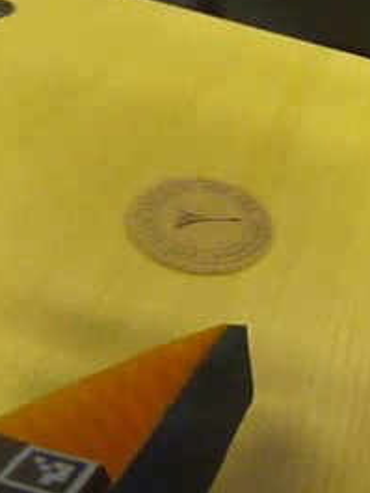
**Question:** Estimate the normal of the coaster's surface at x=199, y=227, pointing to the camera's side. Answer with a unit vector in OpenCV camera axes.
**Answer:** (0.08, -0.67, -0.74)

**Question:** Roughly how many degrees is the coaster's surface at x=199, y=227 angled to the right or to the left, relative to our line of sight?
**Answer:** Right by 8°.

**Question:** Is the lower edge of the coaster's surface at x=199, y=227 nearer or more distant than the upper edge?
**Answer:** Nearer.

